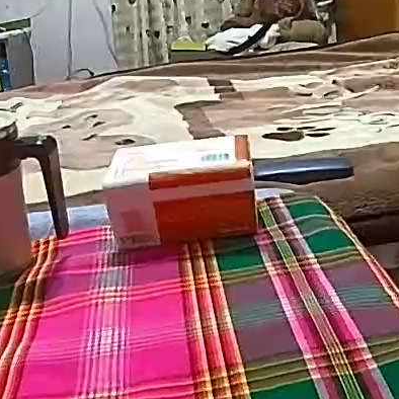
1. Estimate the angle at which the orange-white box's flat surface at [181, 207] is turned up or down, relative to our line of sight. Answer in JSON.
{"direction": "down", "degrees": 25}
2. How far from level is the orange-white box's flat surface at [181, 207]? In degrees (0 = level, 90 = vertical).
85°
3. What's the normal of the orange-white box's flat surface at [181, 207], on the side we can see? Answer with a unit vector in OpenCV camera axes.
x=-0.04, y=0.41, z=-0.91
